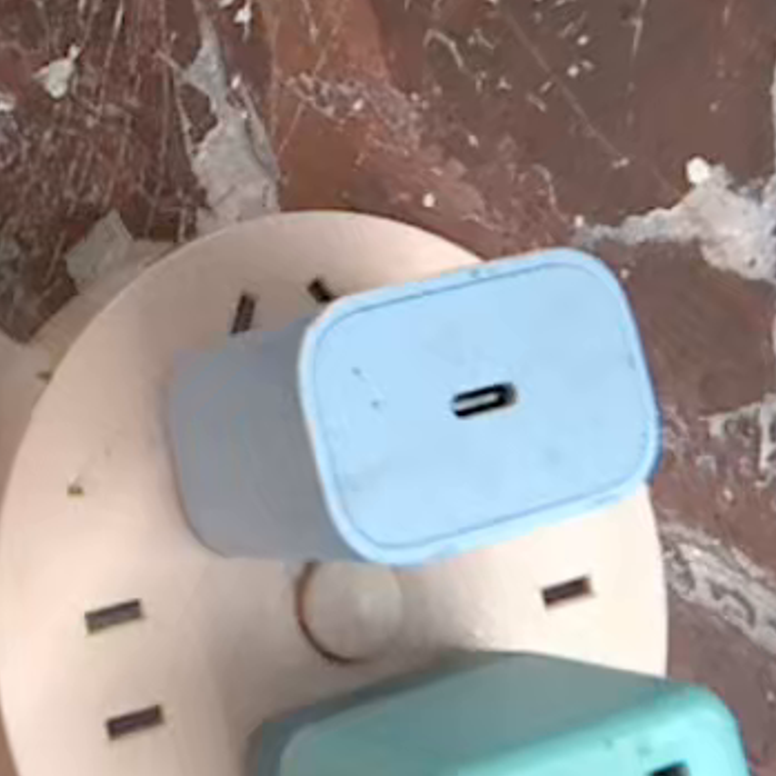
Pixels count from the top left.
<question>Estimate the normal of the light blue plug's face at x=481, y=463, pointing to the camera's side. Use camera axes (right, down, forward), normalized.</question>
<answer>(0.49, -0.10, -0.87)</answer>
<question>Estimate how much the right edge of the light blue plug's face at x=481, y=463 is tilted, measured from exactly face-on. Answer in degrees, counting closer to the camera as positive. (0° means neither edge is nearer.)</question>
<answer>-33</answer>
